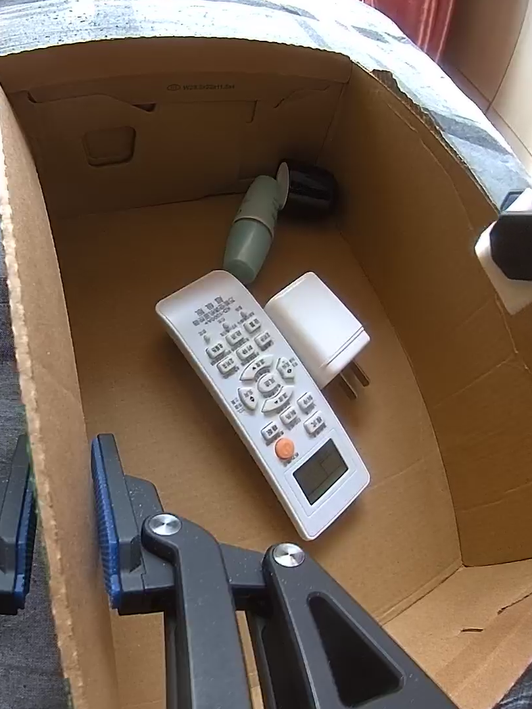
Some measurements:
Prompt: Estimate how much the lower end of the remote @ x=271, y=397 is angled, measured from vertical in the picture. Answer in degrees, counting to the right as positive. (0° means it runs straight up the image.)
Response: 32

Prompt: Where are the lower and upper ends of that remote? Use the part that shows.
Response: x=340, y=522 and x=189, y=278

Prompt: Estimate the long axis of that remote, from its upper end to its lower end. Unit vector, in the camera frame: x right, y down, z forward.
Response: x=0.57, y=0.82, z=-0.06

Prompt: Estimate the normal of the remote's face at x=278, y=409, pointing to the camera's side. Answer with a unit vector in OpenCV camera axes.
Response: x=0.39, y=-0.35, z=-0.85

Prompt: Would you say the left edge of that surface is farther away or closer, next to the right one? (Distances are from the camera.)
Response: Closer

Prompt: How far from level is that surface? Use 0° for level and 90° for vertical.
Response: 5°

